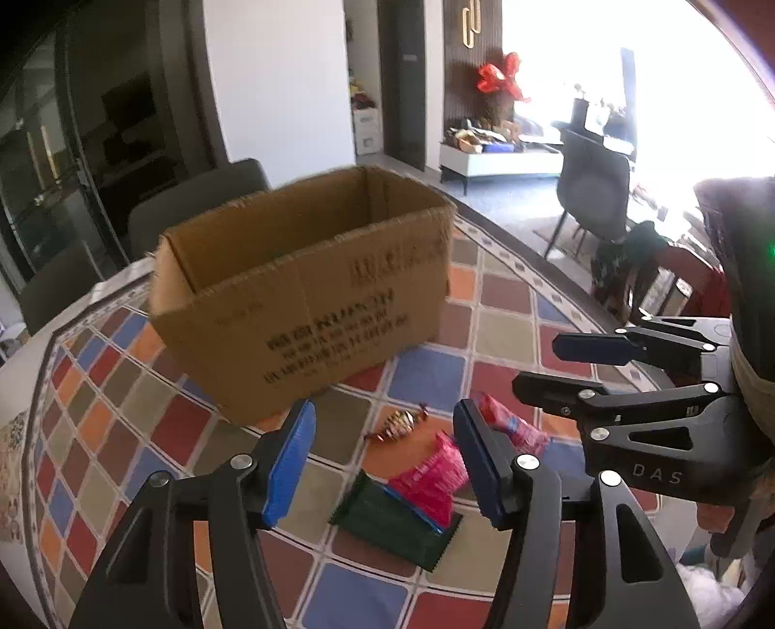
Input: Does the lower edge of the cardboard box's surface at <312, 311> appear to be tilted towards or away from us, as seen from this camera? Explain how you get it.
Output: Normal (right, down, forward): [0.50, 0.61, -0.61]
Result: away
